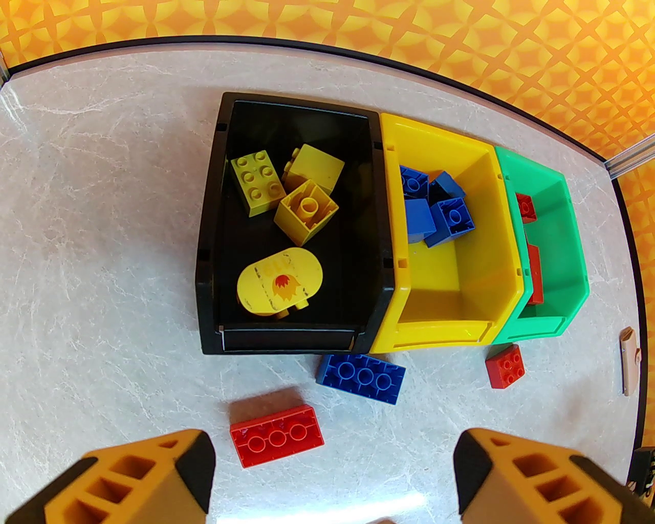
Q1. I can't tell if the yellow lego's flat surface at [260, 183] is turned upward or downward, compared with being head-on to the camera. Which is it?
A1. upward

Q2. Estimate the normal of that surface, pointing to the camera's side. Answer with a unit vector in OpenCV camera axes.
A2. x=0.22, y=-0.24, z=-0.95

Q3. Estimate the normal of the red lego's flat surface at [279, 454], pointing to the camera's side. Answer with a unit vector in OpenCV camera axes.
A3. x=0.25, y=-0.37, z=-0.89

